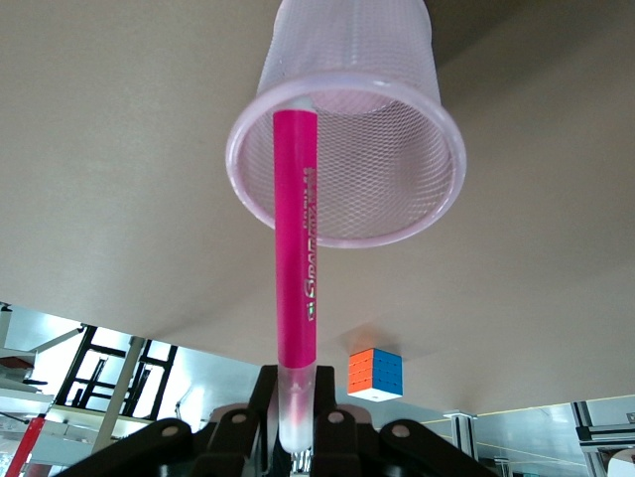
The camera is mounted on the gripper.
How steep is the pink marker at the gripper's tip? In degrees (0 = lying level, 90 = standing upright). 41°.
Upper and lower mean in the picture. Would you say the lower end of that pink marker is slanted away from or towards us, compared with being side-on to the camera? Away.
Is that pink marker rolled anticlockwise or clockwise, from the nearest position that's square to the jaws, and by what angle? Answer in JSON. {"direction": "clockwise", "degrees": 2}
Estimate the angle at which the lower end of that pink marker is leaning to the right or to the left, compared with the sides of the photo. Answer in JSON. {"direction": "none", "degrees": 0}
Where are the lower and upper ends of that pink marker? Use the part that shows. <296, 451> and <296, 100>
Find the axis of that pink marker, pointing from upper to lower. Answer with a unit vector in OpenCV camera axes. x=-0.01, y=0.97, z=0.26
